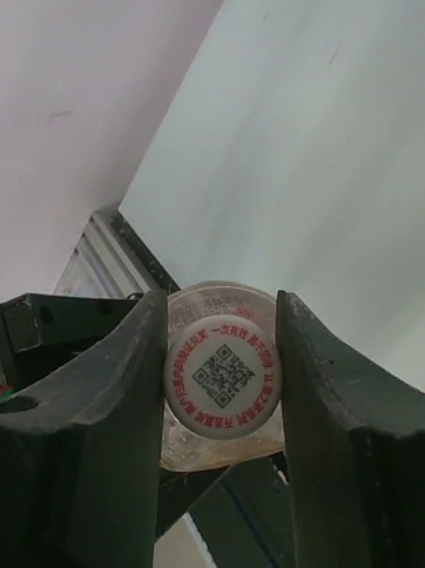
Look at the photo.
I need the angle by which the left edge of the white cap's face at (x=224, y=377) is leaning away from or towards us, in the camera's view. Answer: away by 2°
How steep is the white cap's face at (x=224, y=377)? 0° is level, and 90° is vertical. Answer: 45°
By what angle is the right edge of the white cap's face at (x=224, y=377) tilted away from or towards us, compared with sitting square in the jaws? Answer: towards by 1°
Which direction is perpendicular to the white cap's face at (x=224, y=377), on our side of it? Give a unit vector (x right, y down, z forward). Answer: [-0.06, -0.14, -0.99]
